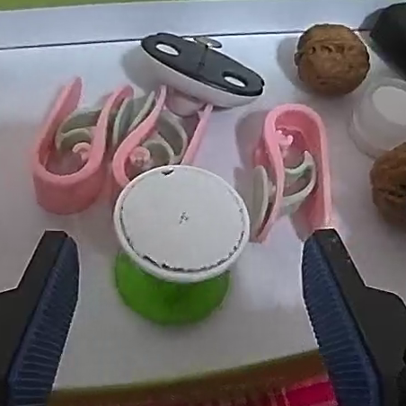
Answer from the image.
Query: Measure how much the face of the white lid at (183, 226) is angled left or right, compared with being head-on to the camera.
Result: 7° right
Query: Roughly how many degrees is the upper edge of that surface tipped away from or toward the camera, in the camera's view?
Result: 29° away from the camera
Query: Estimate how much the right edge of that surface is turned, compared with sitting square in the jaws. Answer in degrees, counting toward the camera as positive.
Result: -6
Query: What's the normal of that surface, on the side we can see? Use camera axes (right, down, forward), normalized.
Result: x=0.14, y=-0.51, z=-0.85
